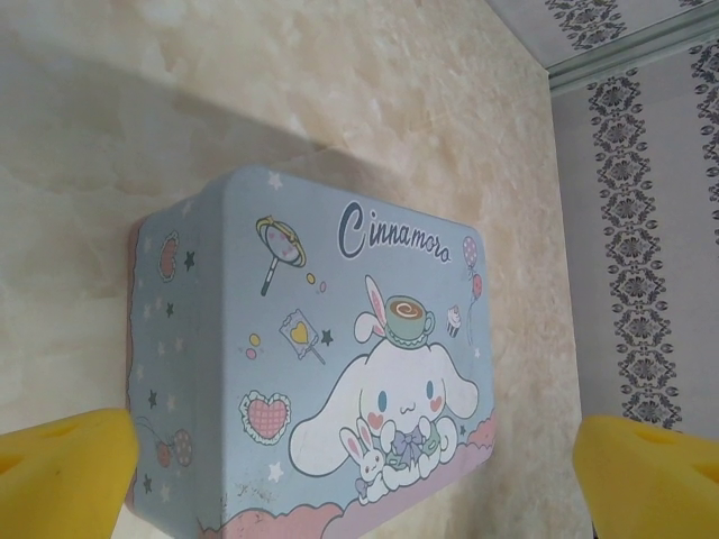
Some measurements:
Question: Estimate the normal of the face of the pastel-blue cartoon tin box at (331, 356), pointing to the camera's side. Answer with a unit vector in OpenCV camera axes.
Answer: [0.75, -0.10, -0.65]

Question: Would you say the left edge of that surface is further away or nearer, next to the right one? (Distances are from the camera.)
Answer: Nearer.

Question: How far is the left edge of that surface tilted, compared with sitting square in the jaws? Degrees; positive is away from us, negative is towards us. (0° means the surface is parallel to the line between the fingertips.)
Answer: -48

